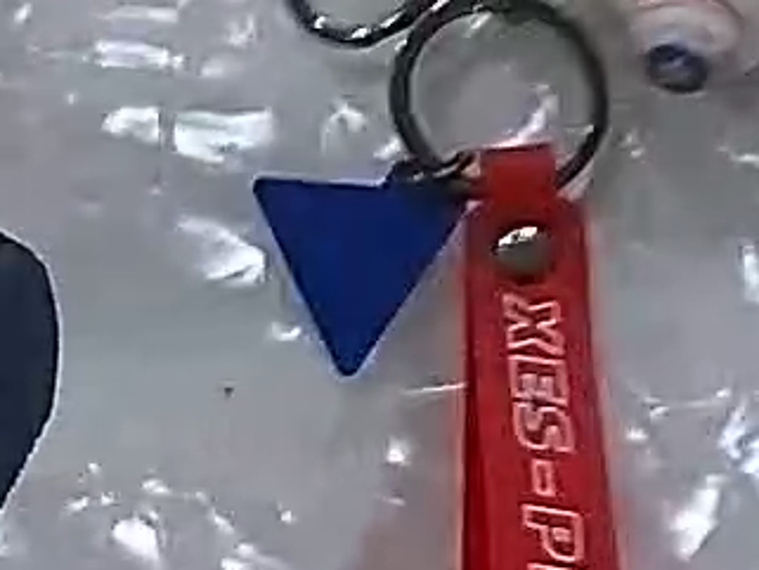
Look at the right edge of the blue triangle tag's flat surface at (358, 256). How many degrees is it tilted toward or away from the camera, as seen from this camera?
5° toward.
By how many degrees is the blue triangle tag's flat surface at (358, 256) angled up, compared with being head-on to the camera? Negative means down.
-1
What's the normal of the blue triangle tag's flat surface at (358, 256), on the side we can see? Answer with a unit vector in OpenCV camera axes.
x=-0.08, y=0.03, z=-1.00
